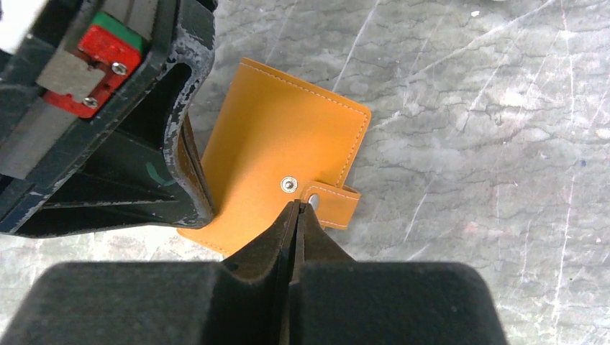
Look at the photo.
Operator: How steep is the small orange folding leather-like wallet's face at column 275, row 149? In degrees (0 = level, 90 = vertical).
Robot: 4 degrees
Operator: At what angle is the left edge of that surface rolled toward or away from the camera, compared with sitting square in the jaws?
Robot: away from the camera by 5 degrees
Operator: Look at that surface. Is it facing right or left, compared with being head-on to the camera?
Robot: left
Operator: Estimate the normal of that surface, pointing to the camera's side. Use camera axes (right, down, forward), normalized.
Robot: [-0.11, 0.14, -0.98]
